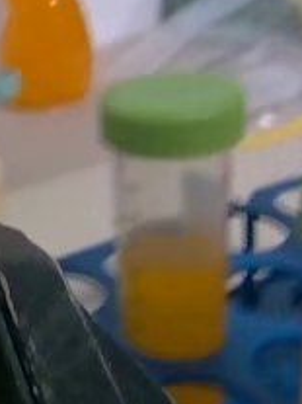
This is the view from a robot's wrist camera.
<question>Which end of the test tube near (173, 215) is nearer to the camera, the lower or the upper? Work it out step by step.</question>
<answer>Ends: upper (170, 73); lower (175, 361)
Axis, lower to upper (right, down, forward): [-0.02, -0.89, -0.46]
Result: the upper end</answer>
